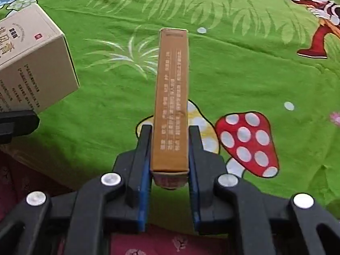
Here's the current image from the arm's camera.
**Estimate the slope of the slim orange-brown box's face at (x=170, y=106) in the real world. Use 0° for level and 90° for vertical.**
4 deg

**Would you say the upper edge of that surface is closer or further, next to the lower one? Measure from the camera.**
Further

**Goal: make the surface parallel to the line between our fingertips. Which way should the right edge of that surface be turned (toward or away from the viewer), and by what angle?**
Turn it toward the viewer by 2 deg

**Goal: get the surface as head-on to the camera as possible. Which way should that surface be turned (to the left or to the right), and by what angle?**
Turn it left by 2 deg

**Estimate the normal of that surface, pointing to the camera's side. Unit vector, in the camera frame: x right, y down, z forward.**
[0.03, -0.41, -0.91]

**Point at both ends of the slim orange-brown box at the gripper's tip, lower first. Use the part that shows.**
(x=167, y=188) and (x=175, y=28)

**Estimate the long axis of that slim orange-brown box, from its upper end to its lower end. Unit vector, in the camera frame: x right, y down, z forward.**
[-0.05, 0.91, -0.41]

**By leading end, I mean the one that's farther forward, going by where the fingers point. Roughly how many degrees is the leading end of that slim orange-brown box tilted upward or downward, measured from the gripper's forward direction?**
Up by 37 deg

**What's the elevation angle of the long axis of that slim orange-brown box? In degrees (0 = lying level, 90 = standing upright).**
4 deg

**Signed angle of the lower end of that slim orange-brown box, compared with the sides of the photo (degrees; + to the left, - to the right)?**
3

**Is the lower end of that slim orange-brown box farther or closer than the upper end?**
Closer

